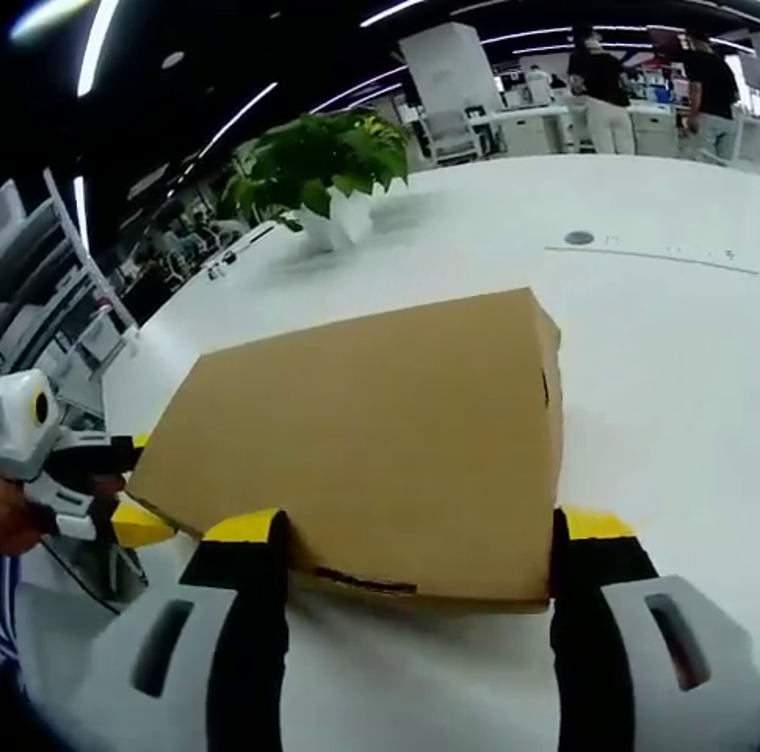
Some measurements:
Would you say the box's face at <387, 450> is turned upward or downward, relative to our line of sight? Up.
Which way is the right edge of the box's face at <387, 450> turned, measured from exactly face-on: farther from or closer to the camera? Closer.
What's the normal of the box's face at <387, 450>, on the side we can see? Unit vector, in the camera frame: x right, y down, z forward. [-0.39, -0.67, -0.63]
